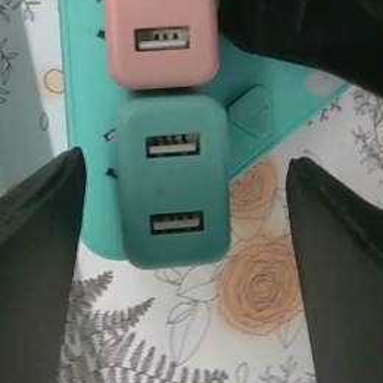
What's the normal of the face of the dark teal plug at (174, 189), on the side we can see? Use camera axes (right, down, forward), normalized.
(0.11, 0.30, -0.95)
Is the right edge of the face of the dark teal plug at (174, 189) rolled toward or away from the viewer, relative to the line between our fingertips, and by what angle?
away by 6°
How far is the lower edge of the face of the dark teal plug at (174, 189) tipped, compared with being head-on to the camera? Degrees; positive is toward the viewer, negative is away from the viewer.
-17
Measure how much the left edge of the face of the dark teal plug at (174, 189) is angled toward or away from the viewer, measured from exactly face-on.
toward by 5°
